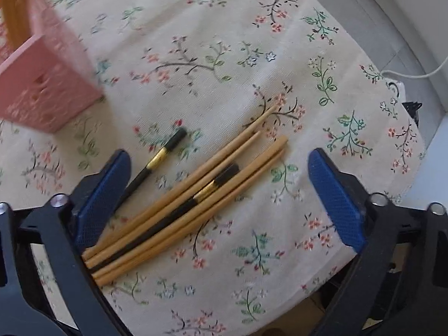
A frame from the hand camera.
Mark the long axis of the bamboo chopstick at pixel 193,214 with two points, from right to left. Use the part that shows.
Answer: 286,137 and 93,276
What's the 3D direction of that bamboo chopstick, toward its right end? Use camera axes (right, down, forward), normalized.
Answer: (0.77, -0.64, 0.03)
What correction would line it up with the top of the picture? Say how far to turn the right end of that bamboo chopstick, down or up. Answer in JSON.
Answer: {"turn": "down", "degrees": 36}
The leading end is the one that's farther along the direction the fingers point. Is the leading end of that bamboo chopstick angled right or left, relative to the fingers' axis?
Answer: right
